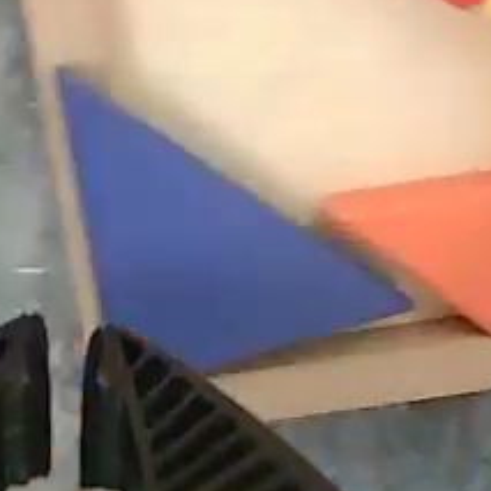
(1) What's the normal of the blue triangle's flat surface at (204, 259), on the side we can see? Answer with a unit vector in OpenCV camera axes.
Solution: [0.20, 0.46, -0.86]
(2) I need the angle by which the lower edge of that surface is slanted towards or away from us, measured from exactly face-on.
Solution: 29° away from us.
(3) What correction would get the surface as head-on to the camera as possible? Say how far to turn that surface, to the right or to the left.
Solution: Turn it 11° to the left.
